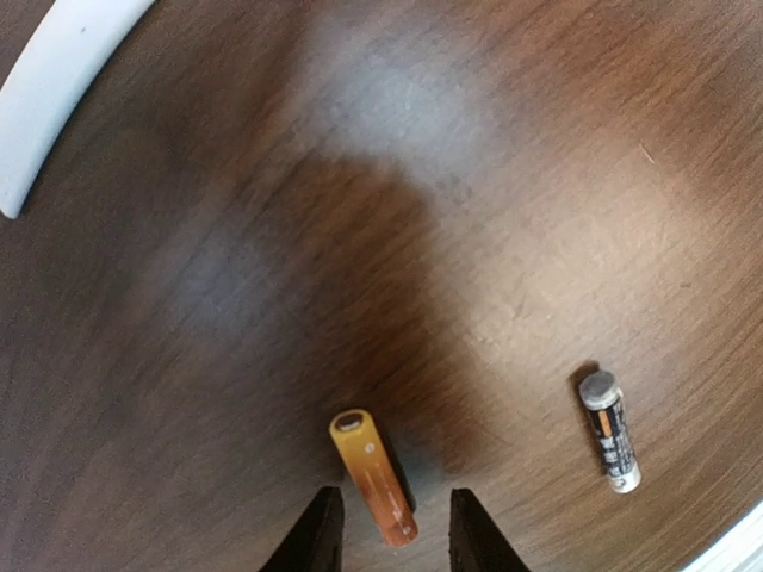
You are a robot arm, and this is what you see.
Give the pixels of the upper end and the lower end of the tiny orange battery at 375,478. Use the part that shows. 344,412 and 409,543
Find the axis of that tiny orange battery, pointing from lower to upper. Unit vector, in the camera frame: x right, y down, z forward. (-0.33, -0.92, -0.22)
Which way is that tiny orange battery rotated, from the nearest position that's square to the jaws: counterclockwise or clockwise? Counterclockwise.
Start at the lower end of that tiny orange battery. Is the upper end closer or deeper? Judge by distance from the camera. Closer.
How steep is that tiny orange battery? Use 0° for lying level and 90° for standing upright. 2°.
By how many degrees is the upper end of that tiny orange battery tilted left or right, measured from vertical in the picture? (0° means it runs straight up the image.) 26° left.
